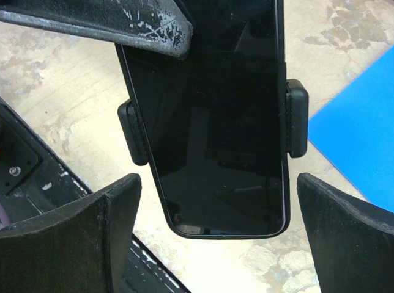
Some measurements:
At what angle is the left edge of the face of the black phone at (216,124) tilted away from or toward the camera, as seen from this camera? away by 7 degrees
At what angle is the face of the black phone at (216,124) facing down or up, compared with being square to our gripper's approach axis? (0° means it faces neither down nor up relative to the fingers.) up by 24 degrees
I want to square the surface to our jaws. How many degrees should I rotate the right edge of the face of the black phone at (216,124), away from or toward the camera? turn it away from the camera by 5 degrees
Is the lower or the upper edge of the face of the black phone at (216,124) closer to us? upper
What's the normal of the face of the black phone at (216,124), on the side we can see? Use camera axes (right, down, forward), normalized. x=-0.18, y=0.44, z=-0.88
